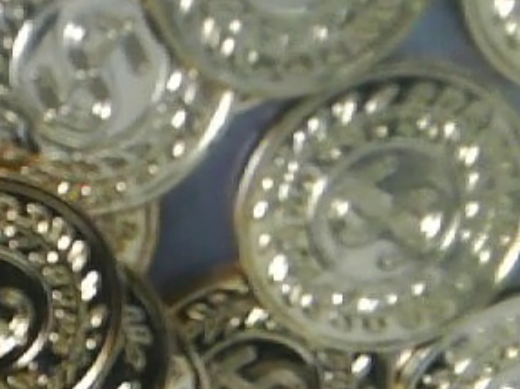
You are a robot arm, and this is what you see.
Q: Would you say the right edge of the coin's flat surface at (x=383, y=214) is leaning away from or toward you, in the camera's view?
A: Away from me.
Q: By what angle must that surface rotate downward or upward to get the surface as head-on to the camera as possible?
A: Turn it upward by 13 degrees.
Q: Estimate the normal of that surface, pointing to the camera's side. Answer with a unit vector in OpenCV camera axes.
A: x=0.26, y=0.18, z=-0.95
